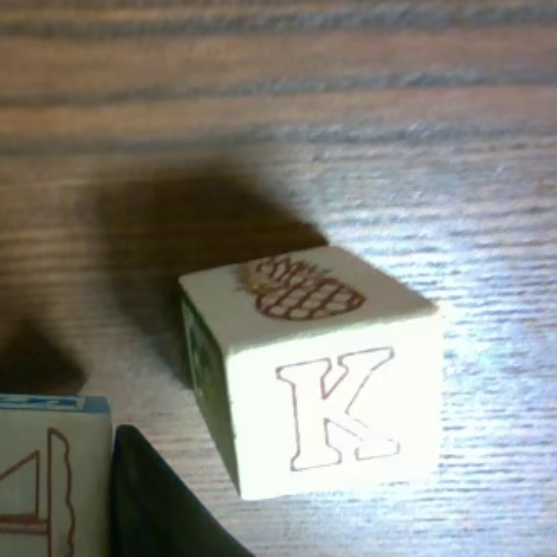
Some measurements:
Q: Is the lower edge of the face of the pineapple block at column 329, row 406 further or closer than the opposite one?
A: further
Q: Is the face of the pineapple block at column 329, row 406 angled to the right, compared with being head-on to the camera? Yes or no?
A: yes
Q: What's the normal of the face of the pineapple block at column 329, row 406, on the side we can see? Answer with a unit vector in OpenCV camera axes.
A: (0.35, 0.35, -0.87)
